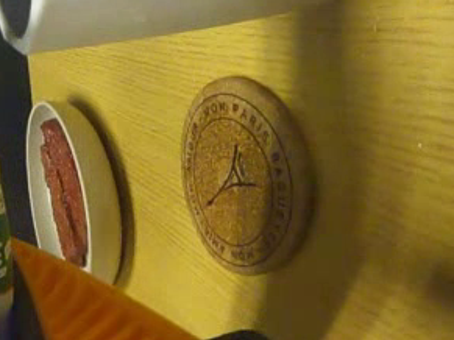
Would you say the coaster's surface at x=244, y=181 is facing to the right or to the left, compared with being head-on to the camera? left
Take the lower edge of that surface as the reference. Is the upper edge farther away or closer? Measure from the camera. closer
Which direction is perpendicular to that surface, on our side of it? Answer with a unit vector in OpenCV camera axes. x=-0.80, y=0.20, z=-0.57
